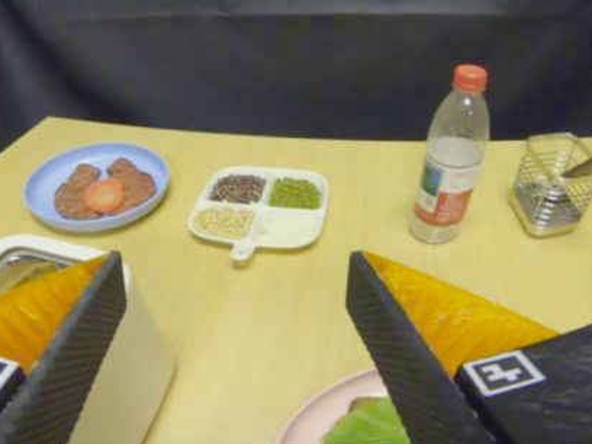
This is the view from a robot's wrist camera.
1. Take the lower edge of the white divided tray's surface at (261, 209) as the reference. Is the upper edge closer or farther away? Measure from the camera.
farther away
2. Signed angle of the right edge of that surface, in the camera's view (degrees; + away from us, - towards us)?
-5
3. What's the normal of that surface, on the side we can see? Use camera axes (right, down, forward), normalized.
(-0.02, -0.71, -0.70)
